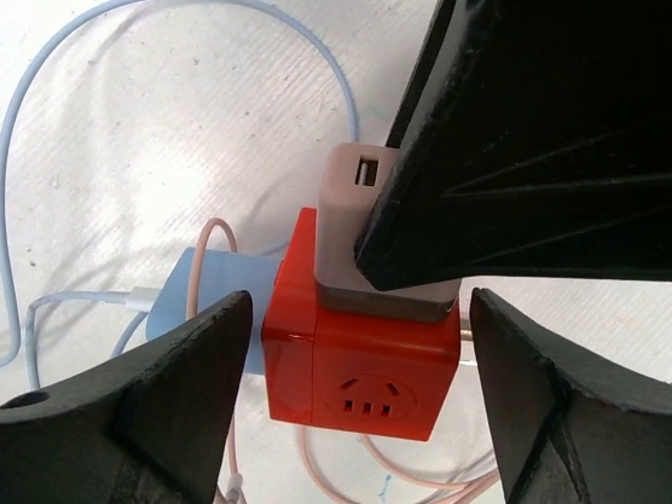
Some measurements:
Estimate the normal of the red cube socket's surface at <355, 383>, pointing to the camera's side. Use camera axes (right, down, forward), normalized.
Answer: x=-0.19, y=0.64, z=-0.74
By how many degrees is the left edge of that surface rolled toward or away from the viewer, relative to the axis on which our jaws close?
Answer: 7 degrees away
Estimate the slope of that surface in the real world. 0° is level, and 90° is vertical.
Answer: 30 degrees
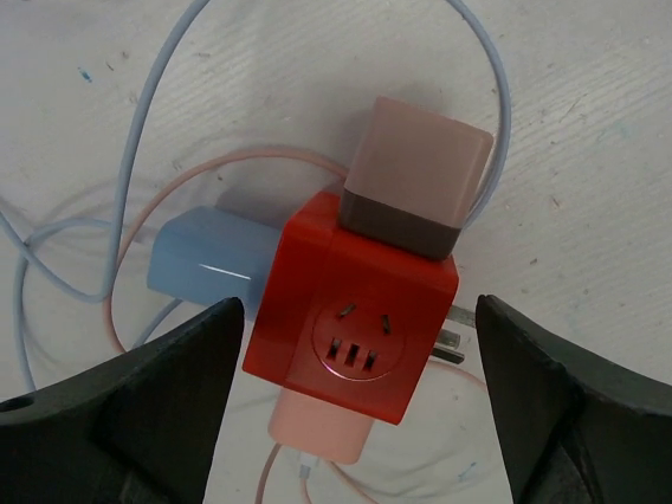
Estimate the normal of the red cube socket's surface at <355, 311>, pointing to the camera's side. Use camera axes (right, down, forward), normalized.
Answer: x=-0.14, y=0.30, z=-0.94
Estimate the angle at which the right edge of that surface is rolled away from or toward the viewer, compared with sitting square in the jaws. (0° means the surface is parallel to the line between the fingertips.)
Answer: 3 degrees toward
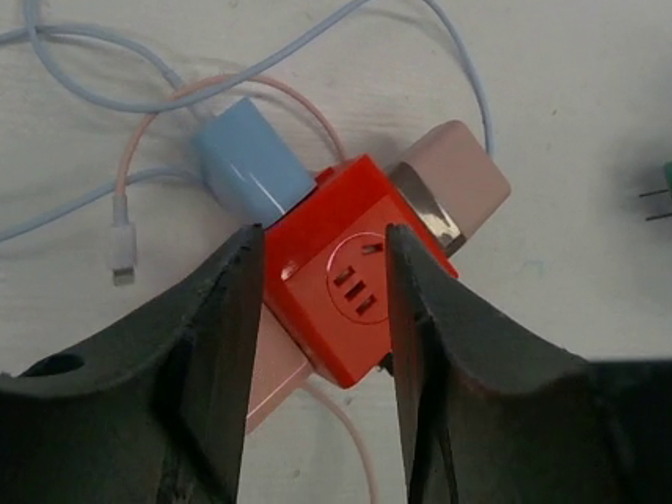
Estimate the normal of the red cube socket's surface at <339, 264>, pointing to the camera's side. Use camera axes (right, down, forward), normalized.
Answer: x=0.35, y=0.00, z=-0.94
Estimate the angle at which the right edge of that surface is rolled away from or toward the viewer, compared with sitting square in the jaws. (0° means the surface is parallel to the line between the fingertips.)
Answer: 22 degrees away
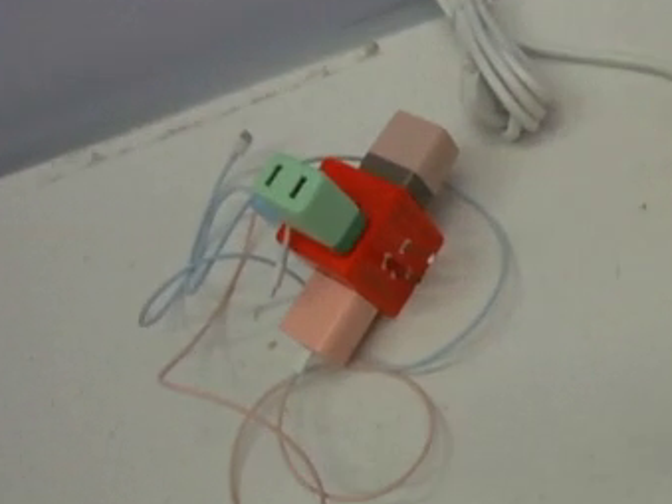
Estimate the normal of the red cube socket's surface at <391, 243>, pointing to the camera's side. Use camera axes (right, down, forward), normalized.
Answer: x=0.64, y=0.36, z=-0.68
